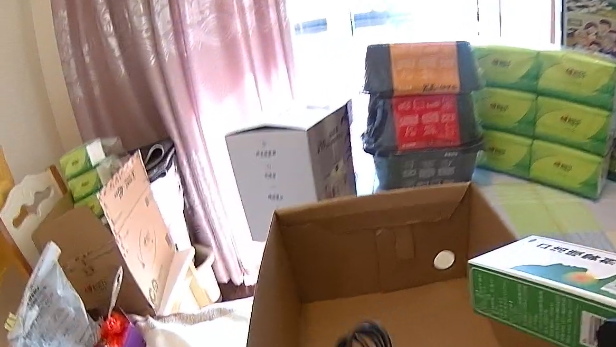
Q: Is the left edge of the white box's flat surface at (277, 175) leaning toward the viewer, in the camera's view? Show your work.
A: Normal (right, down, forward): x=-0.44, y=0.39, z=-0.81
Result: no
